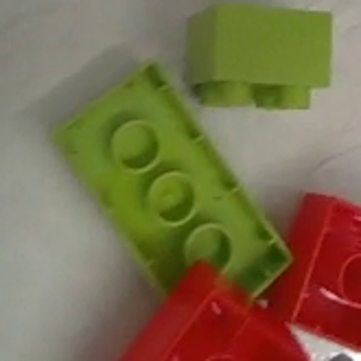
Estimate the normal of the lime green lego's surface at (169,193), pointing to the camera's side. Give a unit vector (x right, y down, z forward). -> (0.19, 0.02, -0.98)
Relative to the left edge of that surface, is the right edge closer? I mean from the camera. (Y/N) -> N
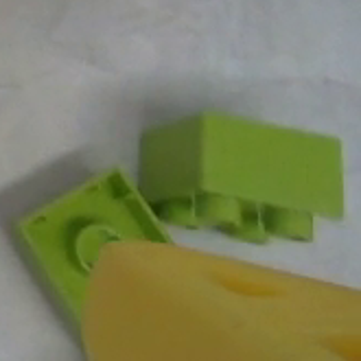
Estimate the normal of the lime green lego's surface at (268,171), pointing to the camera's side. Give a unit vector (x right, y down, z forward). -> (0.46, -0.19, -0.87)
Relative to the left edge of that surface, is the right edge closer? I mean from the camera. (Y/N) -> N
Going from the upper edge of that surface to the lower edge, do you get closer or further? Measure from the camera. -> closer
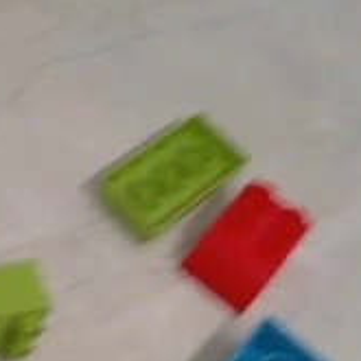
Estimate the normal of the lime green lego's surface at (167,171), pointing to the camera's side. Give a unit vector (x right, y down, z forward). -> (0.40, -0.56, -0.73)
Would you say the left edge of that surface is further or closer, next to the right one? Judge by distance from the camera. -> closer
